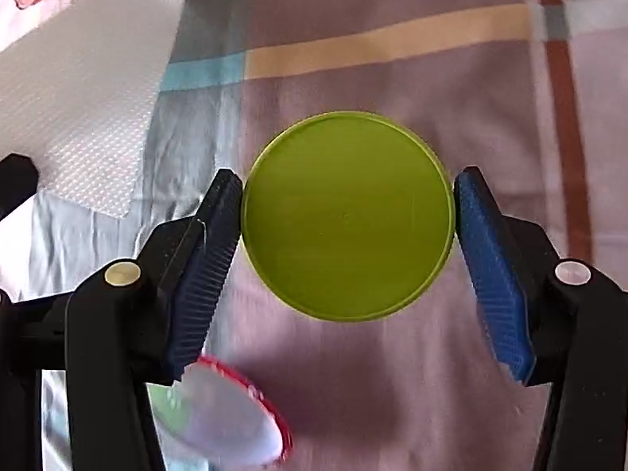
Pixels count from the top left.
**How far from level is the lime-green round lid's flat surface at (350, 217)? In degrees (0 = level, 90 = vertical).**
16°

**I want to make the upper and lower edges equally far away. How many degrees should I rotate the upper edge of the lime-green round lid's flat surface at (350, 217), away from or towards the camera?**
turn it away from the camera by 1°

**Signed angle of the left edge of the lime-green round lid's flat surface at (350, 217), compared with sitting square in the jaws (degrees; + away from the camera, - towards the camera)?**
5

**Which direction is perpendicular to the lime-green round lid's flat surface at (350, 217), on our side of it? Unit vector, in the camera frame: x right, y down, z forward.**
[-0.16, 0.06, -0.99]

